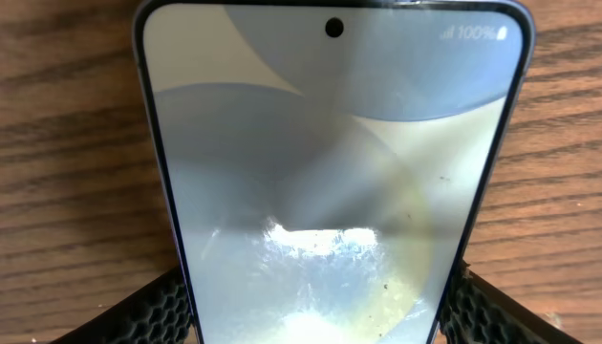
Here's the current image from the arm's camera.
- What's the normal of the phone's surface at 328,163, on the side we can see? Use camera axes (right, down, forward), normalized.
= [-0.01, 0.46, -0.89]
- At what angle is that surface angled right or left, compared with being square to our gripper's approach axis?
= 0°
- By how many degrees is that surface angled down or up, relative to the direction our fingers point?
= 1° down
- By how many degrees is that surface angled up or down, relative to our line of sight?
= 26° down
